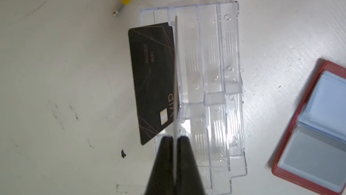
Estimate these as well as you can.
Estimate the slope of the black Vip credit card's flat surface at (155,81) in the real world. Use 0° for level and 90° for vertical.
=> 41°.
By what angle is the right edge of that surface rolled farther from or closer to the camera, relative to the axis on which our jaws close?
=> Farther by 40°.
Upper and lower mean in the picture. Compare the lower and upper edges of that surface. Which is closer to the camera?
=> Upper.
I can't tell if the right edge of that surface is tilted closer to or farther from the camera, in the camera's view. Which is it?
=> Farther.
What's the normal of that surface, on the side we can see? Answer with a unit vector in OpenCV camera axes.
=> x=0.63, y=0.26, z=-0.73
